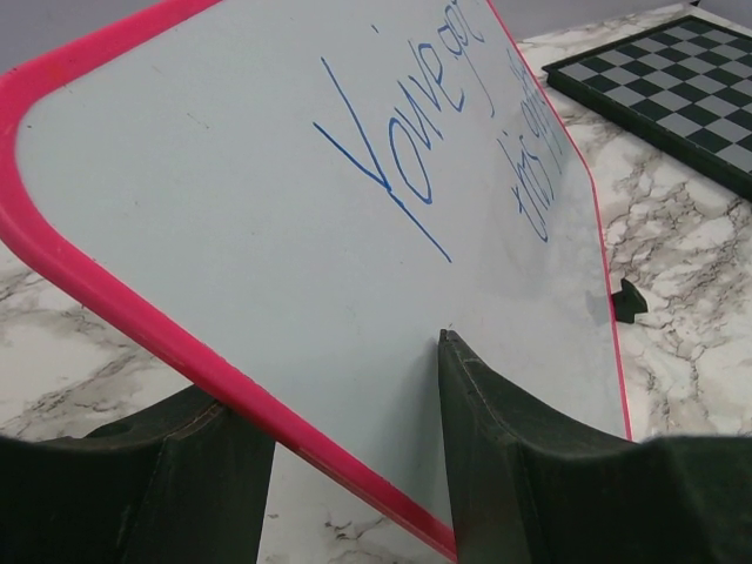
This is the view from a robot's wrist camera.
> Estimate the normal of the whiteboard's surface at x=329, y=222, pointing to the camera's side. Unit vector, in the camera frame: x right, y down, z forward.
[0.74, -0.31, -0.60]
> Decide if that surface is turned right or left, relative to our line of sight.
right
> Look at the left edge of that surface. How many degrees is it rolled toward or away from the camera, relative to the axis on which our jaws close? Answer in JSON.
{"direction": "toward", "degrees": 48}
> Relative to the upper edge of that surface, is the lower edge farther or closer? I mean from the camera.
closer
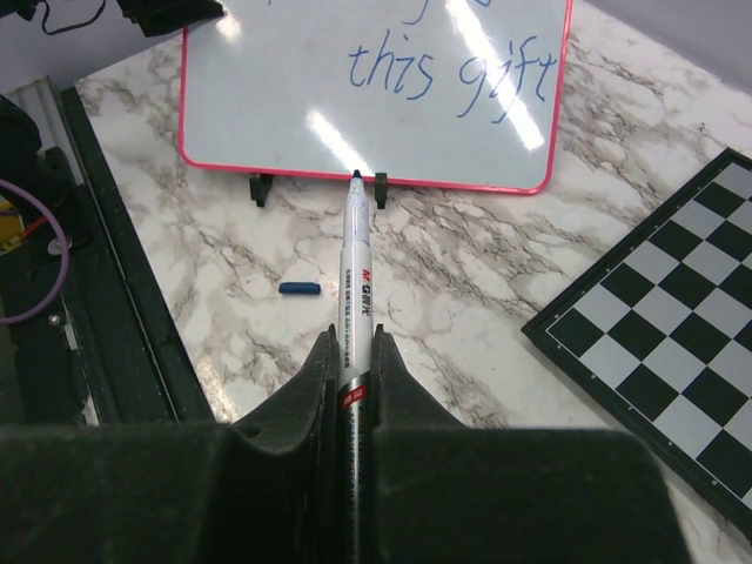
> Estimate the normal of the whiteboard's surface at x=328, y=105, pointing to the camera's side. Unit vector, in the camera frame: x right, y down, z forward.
[-0.07, 0.20, -0.98]
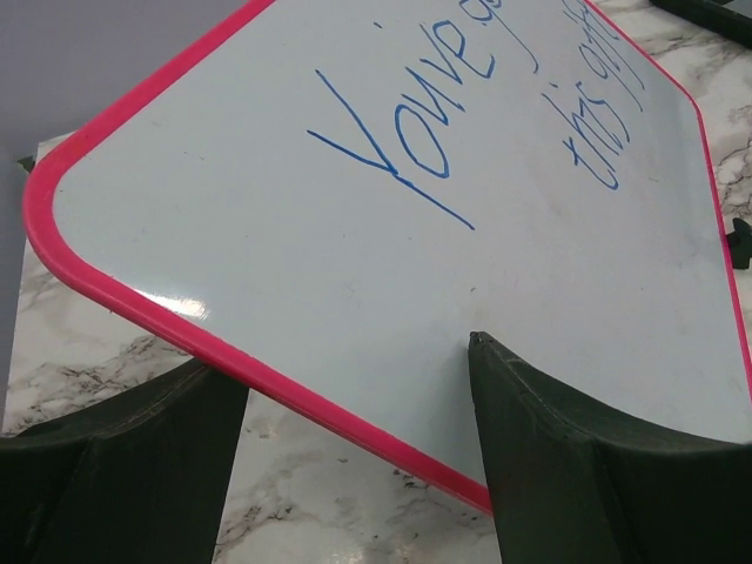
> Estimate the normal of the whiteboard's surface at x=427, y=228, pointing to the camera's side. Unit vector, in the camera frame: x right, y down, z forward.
[0.51, -0.38, -0.77]
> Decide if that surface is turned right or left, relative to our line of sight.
right
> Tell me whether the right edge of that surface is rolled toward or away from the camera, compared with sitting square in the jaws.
away
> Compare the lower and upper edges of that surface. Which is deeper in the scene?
upper
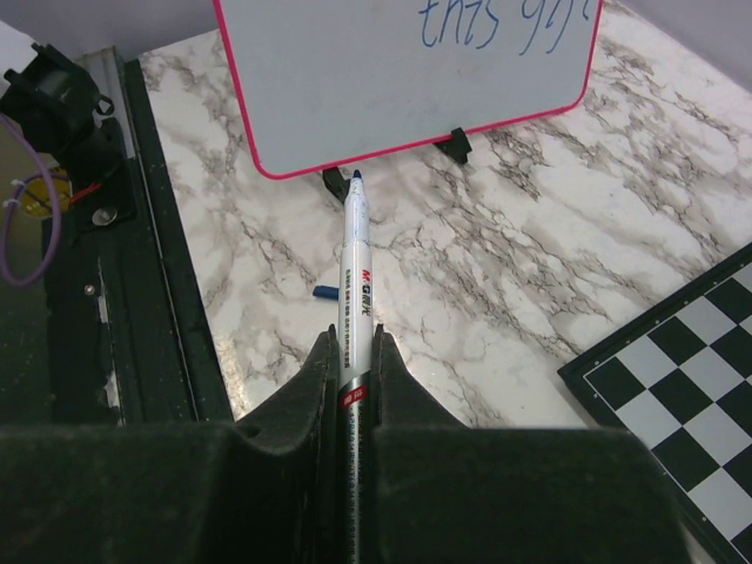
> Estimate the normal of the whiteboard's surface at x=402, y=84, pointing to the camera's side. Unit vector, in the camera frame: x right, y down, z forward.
[0.37, 0.54, -0.76]
